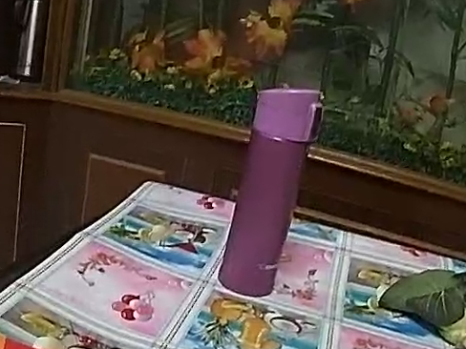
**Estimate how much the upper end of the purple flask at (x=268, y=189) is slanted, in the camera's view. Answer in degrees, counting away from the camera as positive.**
-18

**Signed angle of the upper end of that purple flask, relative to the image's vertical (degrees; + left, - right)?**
-15

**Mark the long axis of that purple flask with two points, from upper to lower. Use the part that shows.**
(x=294, y=84) and (x=239, y=293)

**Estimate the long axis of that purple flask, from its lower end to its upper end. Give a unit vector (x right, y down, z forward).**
[0.23, -0.93, -0.29]

